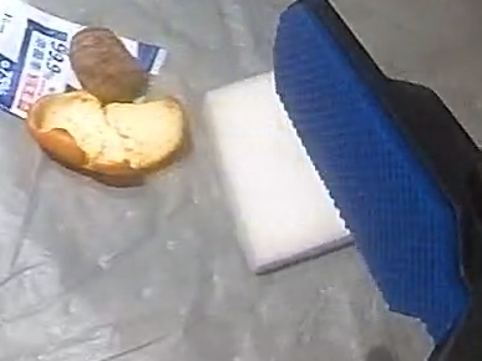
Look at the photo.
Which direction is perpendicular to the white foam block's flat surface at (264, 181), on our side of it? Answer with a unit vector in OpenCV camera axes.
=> x=0.06, y=-0.37, z=-0.93
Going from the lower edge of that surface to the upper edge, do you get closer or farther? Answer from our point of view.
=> farther
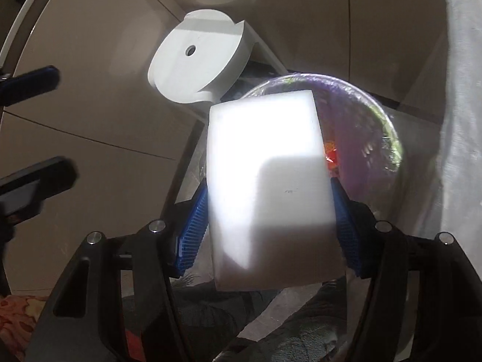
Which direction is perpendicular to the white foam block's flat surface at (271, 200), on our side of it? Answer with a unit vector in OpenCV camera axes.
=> x=-0.22, y=-0.21, z=-0.95
